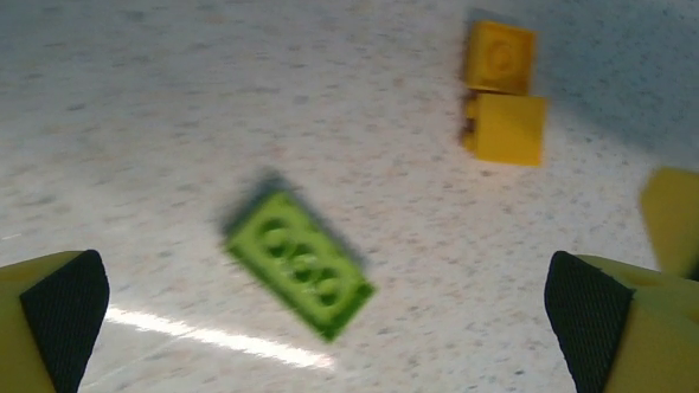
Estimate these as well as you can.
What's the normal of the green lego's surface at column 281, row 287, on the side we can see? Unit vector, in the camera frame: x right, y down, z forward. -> (0.36, 0.25, -0.90)
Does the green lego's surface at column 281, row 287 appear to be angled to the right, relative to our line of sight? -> Yes.
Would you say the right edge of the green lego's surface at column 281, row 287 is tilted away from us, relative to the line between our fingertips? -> Yes.
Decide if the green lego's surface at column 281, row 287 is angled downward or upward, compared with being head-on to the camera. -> Downward.
